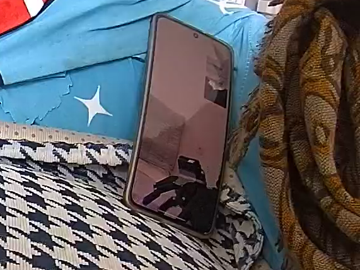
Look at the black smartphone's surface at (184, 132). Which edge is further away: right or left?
the right edge

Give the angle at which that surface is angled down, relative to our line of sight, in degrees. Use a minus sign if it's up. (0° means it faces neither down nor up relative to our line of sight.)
-16

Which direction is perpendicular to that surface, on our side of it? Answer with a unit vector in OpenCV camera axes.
[0.44, -0.25, -0.87]

